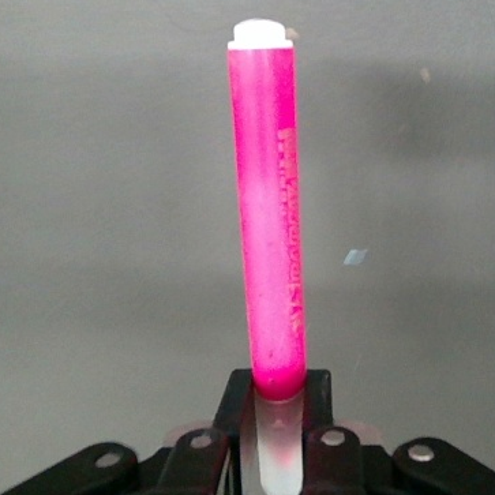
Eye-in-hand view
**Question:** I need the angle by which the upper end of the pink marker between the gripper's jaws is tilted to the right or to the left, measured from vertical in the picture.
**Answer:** 4 degrees left

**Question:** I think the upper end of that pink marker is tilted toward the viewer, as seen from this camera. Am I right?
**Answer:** yes

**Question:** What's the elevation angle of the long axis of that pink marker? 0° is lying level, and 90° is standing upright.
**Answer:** 9 degrees

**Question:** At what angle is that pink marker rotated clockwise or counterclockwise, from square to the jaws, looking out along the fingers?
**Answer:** 1 degree CCW

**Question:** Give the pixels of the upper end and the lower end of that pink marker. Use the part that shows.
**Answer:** (257, 20) and (281, 400)

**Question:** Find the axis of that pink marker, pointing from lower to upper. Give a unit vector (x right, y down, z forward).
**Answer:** x=-0.07, y=-0.95, z=-0.29

